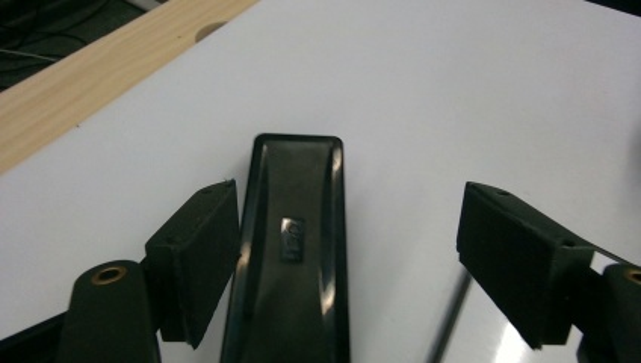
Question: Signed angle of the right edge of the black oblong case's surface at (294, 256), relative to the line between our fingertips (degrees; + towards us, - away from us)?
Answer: -3

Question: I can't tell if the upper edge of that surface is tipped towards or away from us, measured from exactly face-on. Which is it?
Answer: Away.

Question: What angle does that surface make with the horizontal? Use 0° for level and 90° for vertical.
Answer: 1 degree.

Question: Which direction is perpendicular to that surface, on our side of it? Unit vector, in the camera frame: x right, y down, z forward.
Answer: x=0.06, y=-0.52, z=-0.85

